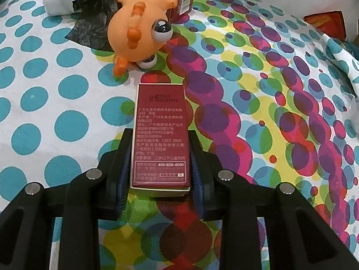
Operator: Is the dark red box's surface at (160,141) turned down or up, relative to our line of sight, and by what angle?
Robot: 23° up
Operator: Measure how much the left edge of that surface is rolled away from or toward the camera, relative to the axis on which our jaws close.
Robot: 0°
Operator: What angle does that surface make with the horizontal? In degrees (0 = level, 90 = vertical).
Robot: 6°
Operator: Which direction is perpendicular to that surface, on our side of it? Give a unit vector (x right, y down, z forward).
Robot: [0.08, -0.42, -0.90]
